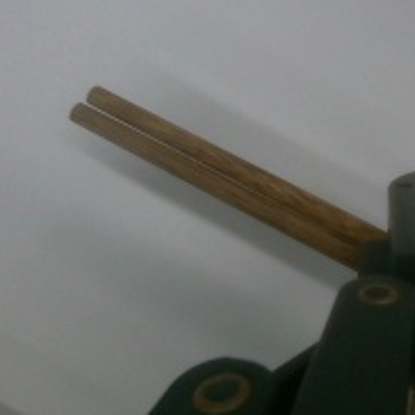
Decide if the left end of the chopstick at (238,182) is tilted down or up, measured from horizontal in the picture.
Up
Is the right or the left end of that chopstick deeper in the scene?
Left
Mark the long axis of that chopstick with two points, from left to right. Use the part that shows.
(78,99) and (376,254)
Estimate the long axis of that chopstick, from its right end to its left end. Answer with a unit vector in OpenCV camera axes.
(-0.85, -0.47, 0.24)
